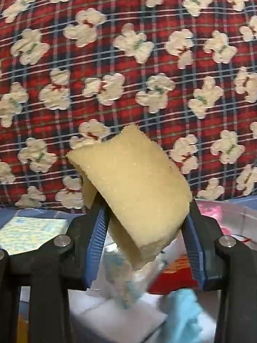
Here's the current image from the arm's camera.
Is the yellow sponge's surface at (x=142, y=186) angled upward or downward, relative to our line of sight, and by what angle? Up by 26°
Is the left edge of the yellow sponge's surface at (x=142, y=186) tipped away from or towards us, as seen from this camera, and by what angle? Towards by 7°
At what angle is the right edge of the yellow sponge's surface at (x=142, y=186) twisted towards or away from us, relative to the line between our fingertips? Away by 6°
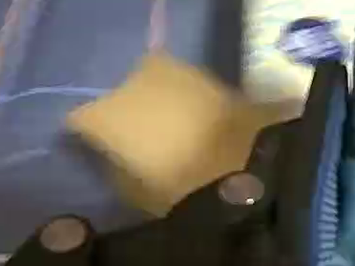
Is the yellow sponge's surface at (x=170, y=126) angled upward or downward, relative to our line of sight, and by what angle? Up by 38°
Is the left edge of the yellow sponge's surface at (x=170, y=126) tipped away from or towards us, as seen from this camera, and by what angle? Away by 17°
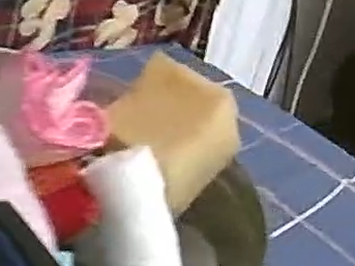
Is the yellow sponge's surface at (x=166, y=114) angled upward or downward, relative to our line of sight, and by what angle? Up by 42°
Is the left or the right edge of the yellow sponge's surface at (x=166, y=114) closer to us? Right
